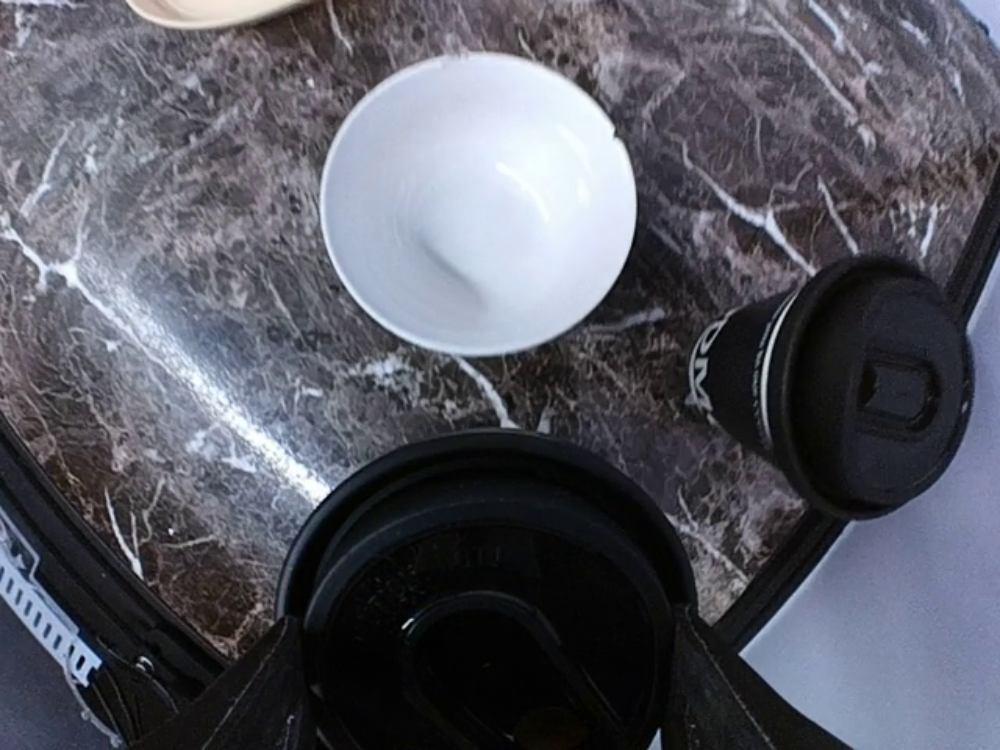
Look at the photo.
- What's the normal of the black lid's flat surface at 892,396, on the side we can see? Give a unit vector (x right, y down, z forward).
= [0.00, 0.07, -1.00]
